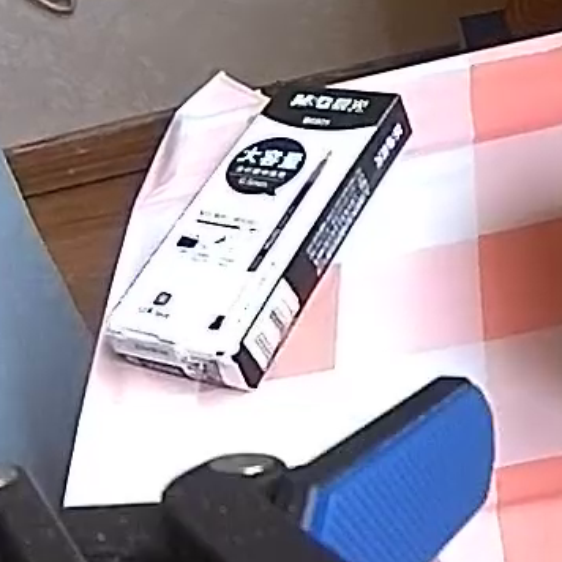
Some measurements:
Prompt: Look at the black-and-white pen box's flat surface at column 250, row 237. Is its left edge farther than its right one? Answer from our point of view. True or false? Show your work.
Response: Normal (right, down, forward): (-0.30, -0.70, -0.64)
Result: true

